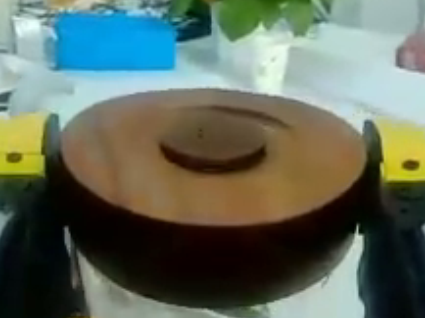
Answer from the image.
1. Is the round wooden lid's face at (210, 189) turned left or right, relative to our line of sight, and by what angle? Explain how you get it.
Normal (right, down, forward): [0.03, -0.81, -0.59]
Result: 3 deg right
